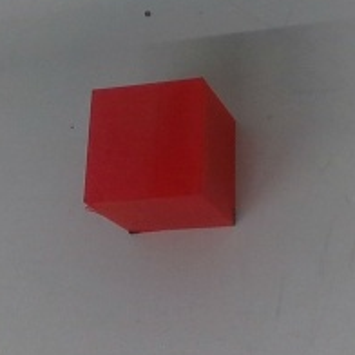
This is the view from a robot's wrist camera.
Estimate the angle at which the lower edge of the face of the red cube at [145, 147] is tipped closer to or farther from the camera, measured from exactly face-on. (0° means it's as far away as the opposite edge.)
11° closer to the camera.
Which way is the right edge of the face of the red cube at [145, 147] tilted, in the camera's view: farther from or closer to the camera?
Closer to the camera.
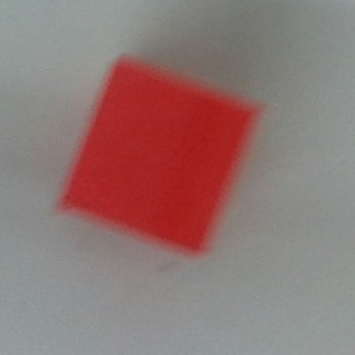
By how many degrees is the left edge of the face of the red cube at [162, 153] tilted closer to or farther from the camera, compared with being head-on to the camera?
8° closer to the camera.
